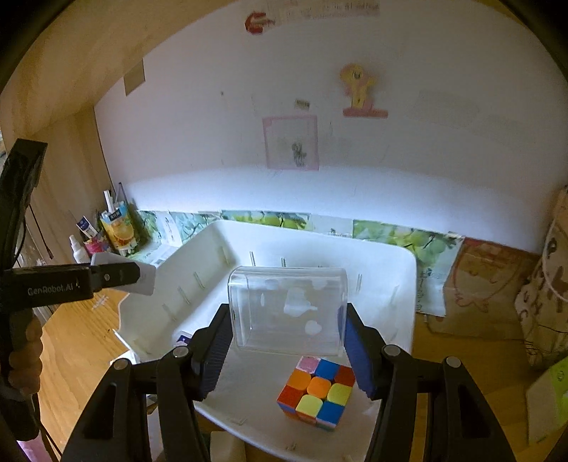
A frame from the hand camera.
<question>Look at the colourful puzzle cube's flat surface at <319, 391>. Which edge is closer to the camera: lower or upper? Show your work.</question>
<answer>Normal (right, down, forward): x=-0.14, y=-0.85, z=-0.50
Result: The lower edge.</answer>
